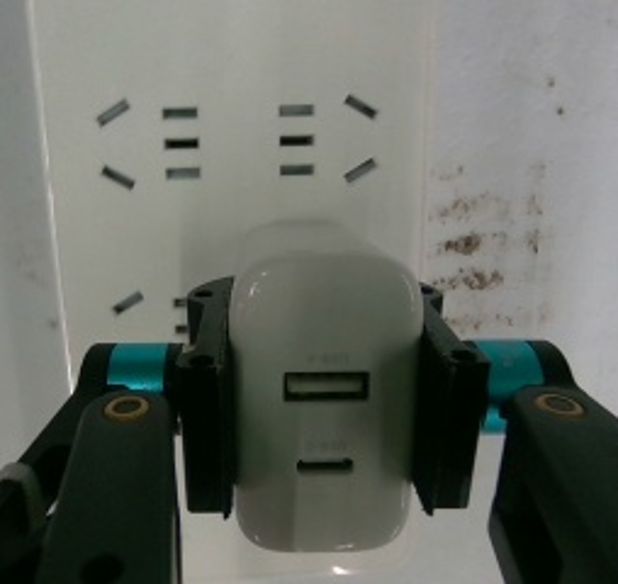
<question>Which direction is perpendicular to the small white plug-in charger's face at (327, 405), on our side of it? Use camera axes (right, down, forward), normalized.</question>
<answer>x=0.11, y=0.21, z=-0.97</answer>
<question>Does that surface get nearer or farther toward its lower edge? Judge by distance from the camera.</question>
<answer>farther</answer>
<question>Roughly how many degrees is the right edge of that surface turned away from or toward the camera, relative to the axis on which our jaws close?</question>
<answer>0 degrees</answer>
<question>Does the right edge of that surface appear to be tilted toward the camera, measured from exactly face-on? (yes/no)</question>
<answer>no</answer>
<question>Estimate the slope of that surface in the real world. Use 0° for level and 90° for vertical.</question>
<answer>2 degrees</answer>
